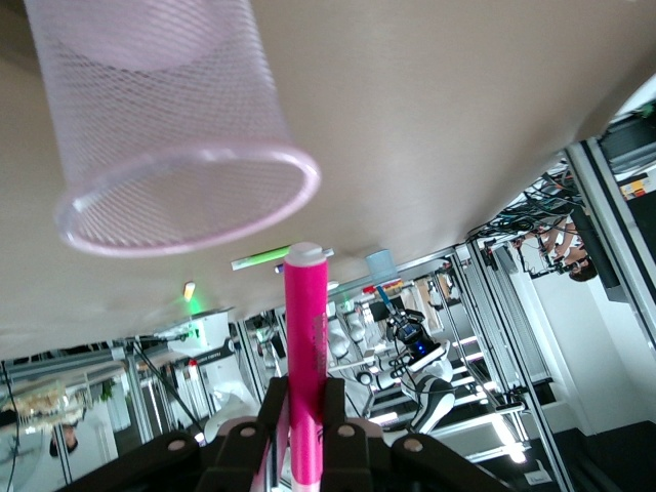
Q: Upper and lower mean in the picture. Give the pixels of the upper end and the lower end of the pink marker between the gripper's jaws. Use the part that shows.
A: (307, 243) and (306, 491)
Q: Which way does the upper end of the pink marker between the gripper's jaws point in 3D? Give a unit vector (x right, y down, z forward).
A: (0.02, -0.96, -0.26)
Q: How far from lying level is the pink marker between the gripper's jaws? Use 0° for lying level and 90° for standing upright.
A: 57 degrees.
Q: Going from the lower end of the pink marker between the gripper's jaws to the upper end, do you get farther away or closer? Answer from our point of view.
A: Closer.
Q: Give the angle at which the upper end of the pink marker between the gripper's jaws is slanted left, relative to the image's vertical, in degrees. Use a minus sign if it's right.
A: 0
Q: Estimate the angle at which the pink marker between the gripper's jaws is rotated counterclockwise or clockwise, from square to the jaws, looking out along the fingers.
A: Clockwise by 3 degrees.
